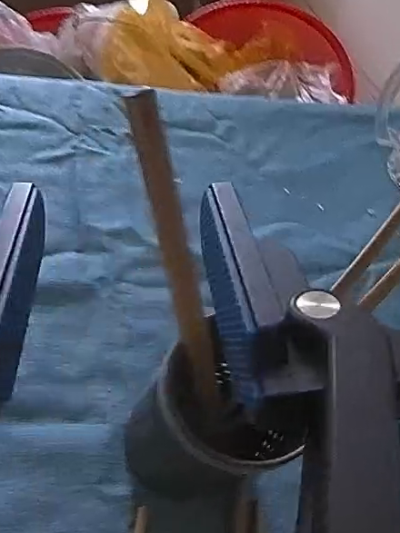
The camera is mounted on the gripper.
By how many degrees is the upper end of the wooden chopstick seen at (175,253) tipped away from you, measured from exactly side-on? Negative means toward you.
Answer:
-33
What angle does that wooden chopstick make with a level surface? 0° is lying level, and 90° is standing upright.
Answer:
55 degrees
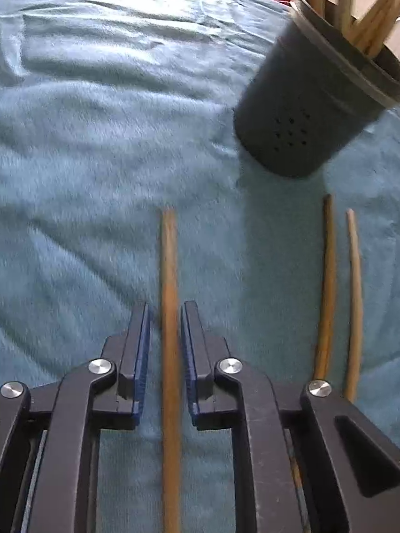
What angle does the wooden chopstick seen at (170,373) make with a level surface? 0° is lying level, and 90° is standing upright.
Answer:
1 degree
